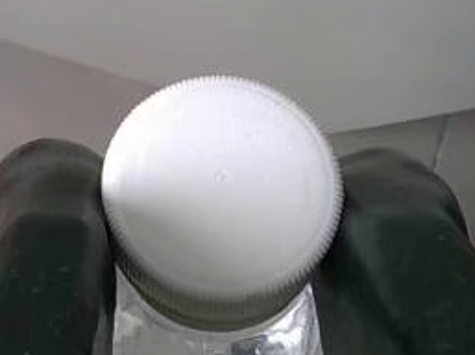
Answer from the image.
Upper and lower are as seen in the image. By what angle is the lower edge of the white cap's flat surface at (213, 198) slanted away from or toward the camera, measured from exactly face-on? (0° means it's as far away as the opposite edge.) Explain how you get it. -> Normal (right, down, forward): x=0.01, y=-0.27, z=-0.96
Result: 14 degrees toward the camera
